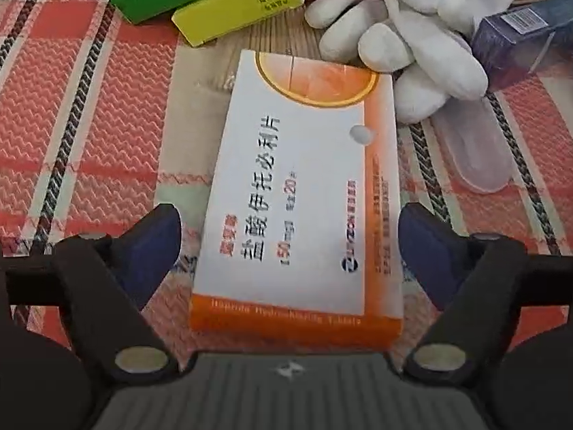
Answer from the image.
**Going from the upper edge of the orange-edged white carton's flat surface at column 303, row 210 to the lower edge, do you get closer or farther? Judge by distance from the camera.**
Closer

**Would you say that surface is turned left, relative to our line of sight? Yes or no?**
No

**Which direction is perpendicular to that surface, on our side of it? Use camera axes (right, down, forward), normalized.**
[0.10, -0.49, -0.87]

